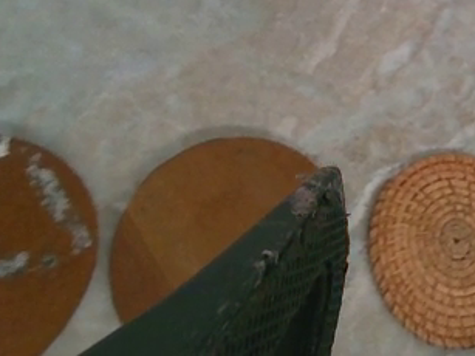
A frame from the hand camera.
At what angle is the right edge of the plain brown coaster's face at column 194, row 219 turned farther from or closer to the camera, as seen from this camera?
farther from the camera by 5 deg
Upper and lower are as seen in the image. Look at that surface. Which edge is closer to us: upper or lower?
the lower edge
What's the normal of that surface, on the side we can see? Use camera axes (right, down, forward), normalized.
x=0.13, y=-0.26, z=-0.96
